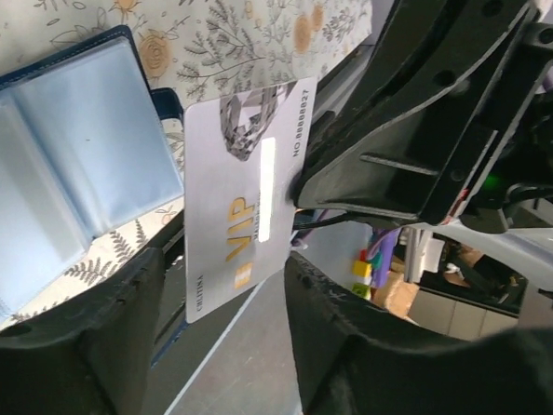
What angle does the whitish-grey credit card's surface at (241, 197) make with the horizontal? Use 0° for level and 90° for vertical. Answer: 19°.
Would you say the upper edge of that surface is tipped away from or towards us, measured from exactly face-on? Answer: Towards us.
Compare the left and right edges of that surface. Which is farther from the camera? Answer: The right edge.
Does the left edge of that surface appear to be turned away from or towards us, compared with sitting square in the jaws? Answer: Towards us.
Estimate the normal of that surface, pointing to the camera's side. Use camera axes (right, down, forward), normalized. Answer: (0.70, 0.46, -0.54)
